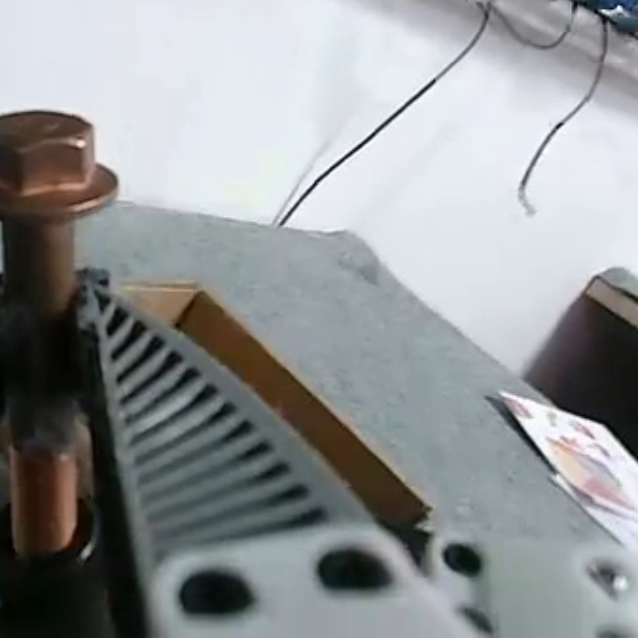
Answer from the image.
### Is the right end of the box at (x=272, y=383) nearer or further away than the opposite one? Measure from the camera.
nearer

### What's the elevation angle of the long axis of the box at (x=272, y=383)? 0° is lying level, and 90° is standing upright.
2 degrees

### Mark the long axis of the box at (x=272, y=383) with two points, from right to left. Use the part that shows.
(x=420, y=520) and (x=144, y=264)

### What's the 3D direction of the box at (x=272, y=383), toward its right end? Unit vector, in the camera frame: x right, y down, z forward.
(0.72, 0.61, -0.33)

